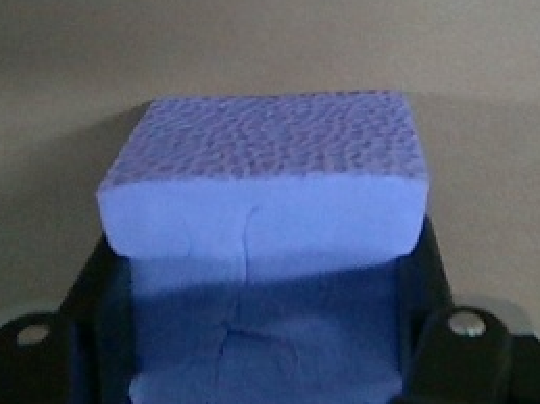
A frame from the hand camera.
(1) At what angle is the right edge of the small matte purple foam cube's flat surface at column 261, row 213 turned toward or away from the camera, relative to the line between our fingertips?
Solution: 0 deg
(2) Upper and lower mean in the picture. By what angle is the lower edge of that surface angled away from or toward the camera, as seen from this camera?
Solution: 23 deg away from the camera
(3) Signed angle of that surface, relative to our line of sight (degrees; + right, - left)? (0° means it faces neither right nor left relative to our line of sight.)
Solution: -3
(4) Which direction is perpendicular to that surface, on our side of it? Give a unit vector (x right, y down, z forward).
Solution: (-0.04, 0.39, -0.92)
